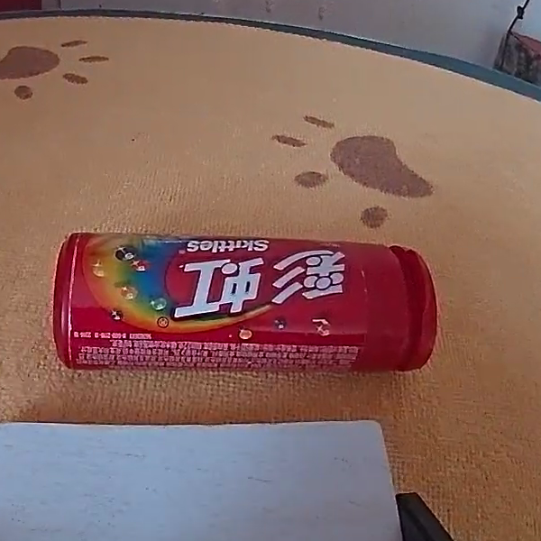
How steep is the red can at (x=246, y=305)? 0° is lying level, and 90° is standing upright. 1°
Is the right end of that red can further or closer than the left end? further
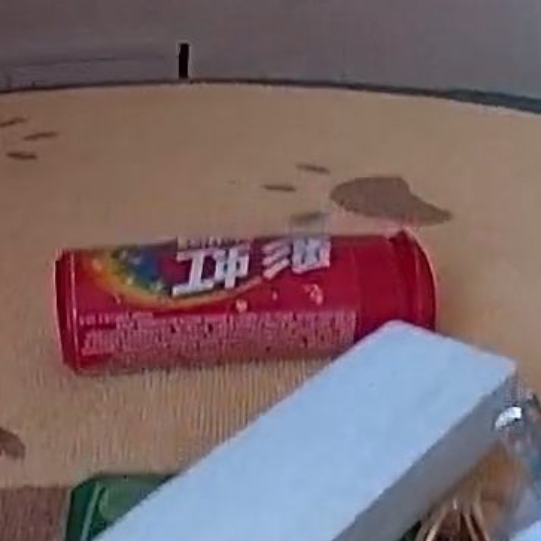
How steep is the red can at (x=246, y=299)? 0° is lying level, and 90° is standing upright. 3°
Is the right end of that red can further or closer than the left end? further
